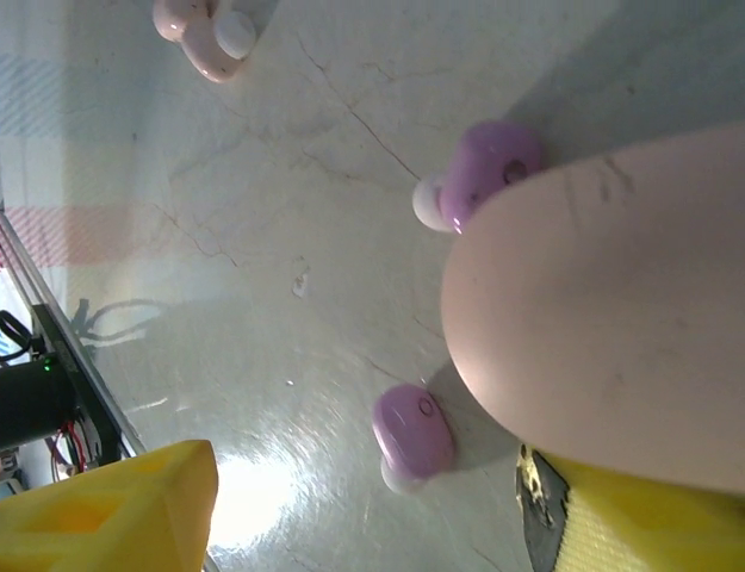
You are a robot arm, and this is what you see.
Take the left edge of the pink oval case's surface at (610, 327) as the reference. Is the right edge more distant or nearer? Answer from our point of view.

nearer

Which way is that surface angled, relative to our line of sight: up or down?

down

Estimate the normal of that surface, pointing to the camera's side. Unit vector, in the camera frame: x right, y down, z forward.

[-0.70, 0.18, -0.69]

